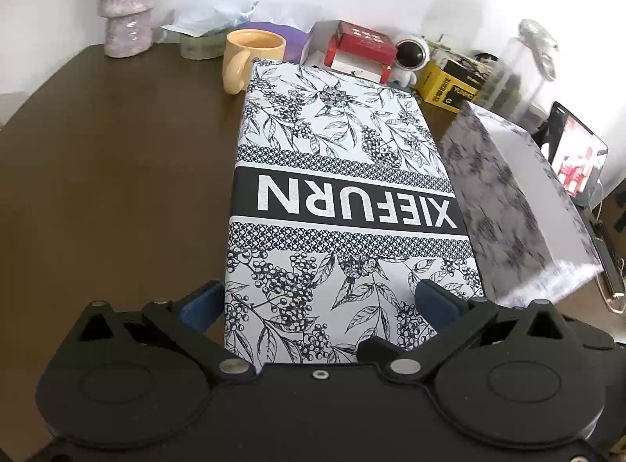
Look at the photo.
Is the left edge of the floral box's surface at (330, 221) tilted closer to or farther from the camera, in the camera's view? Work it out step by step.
Normal (right, down, forward): [0.26, -0.45, -0.86]
Result: closer to the camera
